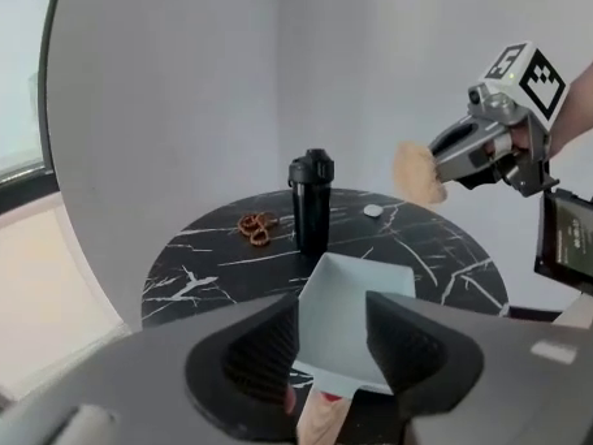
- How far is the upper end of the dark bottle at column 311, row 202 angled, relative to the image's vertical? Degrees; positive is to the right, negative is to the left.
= 0
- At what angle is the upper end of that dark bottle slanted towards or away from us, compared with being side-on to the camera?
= 29 deg towards us.
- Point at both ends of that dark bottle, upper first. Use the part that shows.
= column 311, row 149 and column 311, row 257
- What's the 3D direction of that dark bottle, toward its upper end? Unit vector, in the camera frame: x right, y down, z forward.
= (-0.04, -0.84, -0.54)
